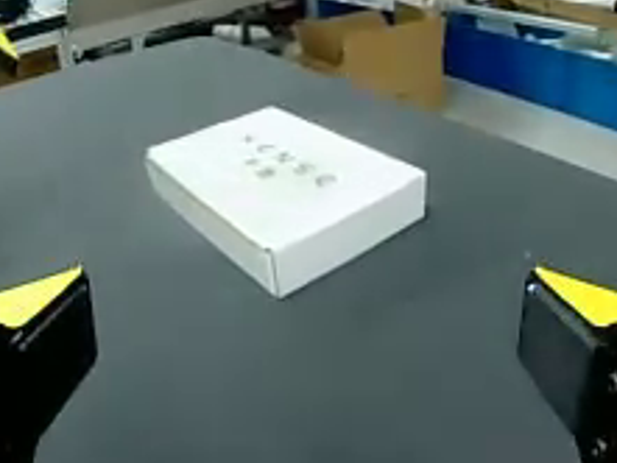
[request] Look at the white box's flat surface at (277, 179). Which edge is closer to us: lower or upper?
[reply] The lower edge.
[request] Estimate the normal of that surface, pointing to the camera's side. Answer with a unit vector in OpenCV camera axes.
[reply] [-0.10, -0.82, -0.57]
